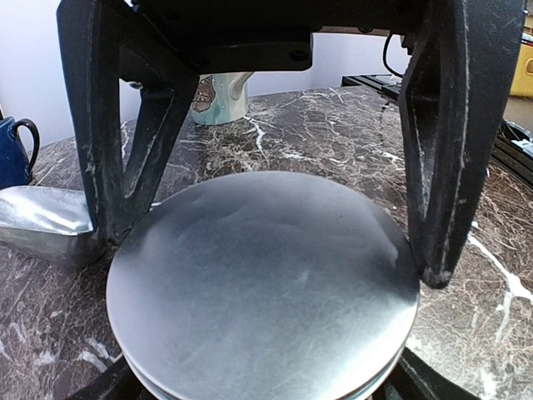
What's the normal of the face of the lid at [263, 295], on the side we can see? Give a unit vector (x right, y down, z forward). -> x=-0.05, y=-0.74, z=-0.67
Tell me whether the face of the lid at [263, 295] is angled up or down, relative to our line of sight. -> up
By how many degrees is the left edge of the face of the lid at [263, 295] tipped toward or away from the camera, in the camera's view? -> 4° away from the camera
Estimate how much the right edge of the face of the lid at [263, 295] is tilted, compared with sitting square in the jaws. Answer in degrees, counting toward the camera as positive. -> 2
